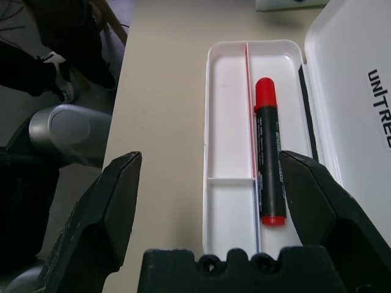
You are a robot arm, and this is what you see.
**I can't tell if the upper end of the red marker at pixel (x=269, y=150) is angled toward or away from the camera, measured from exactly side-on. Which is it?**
away

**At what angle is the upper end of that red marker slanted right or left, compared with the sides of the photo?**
3° left

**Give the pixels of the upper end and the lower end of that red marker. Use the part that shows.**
(x=265, y=77) and (x=272, y=225)

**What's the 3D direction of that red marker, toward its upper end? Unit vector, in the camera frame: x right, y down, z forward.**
x=0.08, y=-0.91, z=0.41

